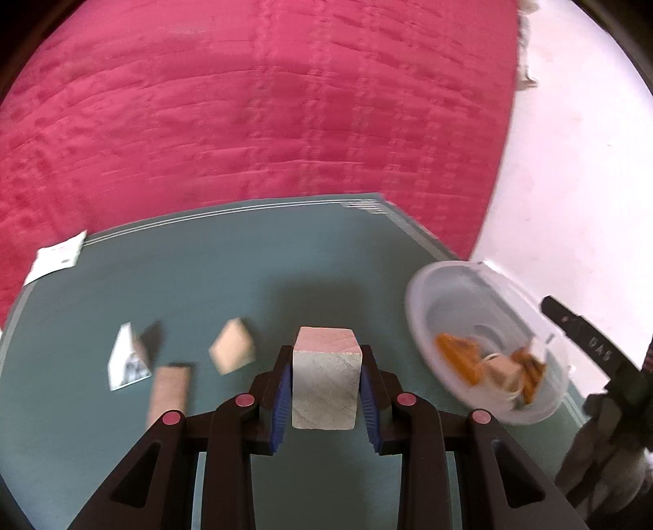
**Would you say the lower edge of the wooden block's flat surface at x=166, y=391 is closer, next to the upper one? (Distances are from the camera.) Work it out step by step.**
Normal (right, down, forward): x=0.12, y=-0.80, z=-0.59
Result: yes

